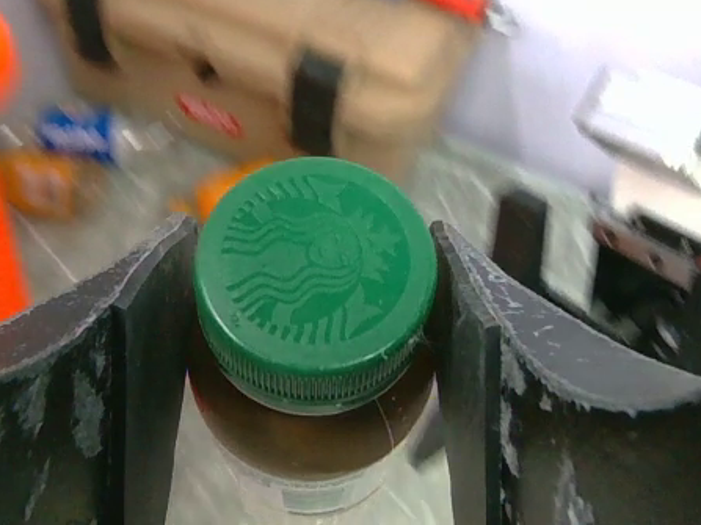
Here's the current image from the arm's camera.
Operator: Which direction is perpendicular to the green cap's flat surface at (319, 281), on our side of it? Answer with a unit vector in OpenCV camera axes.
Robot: [0.05, -0.49, -0.87]
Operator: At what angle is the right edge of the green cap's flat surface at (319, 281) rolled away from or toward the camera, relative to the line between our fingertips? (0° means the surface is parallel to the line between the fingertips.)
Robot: away from the camera by 2°
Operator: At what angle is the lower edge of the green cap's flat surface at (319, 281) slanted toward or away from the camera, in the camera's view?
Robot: toward the camera by 28°
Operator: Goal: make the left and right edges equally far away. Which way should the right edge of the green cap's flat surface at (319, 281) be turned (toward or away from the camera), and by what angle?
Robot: turn it toward the camera by 1°
